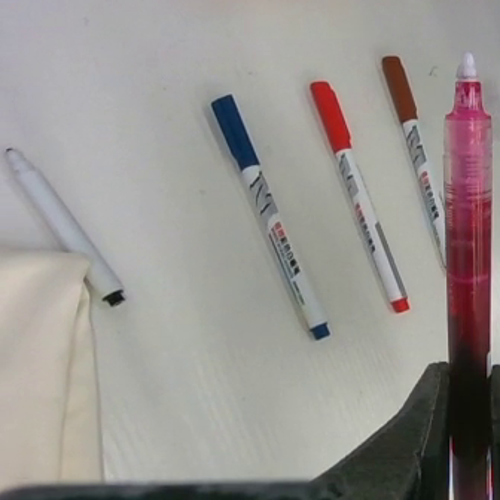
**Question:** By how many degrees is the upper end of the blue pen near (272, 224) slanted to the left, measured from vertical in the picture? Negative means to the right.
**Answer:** 23

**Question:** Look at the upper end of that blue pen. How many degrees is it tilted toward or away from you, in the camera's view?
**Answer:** 12 degrees away

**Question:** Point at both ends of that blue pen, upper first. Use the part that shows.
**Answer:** (219, 98) and (322, 339)

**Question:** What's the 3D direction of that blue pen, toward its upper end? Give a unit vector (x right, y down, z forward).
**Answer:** [-0.36, -0.92, 0.17]

